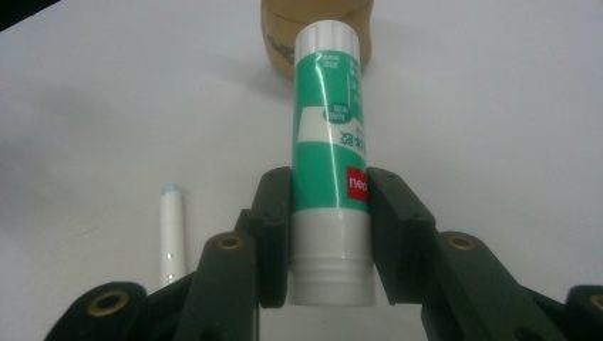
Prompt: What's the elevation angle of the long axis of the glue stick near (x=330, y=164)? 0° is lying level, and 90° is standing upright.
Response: 12°

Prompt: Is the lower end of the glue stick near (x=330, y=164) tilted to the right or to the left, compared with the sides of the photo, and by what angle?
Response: right by 2°

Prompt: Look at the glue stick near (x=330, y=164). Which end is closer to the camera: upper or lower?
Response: lower

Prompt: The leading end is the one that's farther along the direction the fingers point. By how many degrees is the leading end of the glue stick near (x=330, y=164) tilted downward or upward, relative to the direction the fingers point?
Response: up by 50°

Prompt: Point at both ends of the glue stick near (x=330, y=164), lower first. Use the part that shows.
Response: (x=334, y=305) and (x=325, y=20)

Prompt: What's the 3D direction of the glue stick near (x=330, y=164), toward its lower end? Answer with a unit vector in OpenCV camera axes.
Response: (-0.01, 0.92, -0.39)

